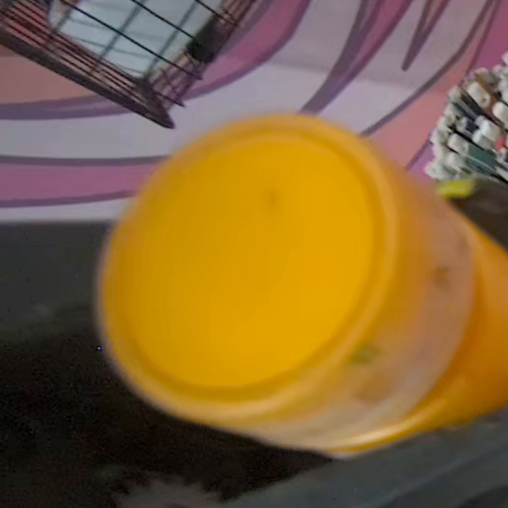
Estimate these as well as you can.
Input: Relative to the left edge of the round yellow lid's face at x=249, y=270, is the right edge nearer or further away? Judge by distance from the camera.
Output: nearer
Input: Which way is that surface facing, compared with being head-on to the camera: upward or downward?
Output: up
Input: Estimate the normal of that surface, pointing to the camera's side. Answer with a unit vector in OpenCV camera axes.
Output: [-0.71, -0.35, -0.61]
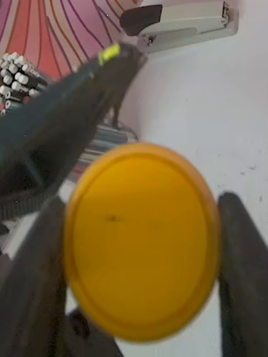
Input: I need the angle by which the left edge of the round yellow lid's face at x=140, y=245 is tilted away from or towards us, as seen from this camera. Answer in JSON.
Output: {"direction": "away", "degrees": 5}
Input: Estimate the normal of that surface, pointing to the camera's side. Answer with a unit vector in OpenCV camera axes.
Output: [-0.10, 0.11, -0.99]
